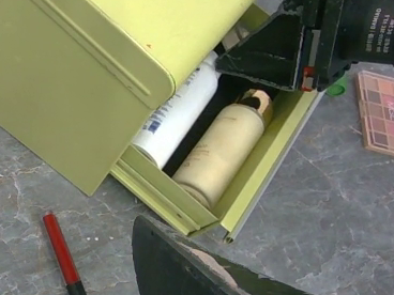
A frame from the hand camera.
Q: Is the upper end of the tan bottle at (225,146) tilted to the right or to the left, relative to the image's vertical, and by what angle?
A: 35 degrees right.
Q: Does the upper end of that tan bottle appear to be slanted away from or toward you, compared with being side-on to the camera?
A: Away.
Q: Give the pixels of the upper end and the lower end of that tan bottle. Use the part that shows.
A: (263,91) and (189,196)
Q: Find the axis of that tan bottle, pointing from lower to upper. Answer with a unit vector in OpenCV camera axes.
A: (0.44, -0.63, 0.64)
